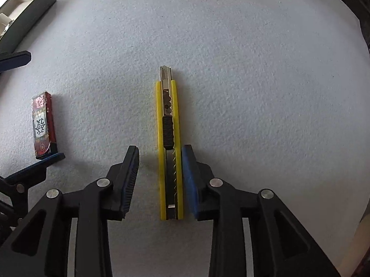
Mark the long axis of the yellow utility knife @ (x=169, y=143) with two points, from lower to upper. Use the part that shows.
(x=172, y=219) and (x=165, y=66)

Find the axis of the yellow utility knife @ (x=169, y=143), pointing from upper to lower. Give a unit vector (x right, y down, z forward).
x=0.06, y=0.99, z=-0.10

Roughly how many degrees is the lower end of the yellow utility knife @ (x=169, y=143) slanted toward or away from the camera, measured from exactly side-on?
toward the camera by 5 degrees

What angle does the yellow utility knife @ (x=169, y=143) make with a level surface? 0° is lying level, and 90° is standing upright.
2 degrees

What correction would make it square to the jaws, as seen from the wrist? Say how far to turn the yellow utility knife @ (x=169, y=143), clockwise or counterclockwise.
turn it clockwise by 3 degrees

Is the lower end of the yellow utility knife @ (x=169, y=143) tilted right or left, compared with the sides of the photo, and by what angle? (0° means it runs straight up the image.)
right by 3 degrees

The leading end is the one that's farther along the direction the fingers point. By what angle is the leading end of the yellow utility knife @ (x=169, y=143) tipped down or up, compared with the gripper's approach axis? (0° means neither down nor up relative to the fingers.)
up by 59 degrees

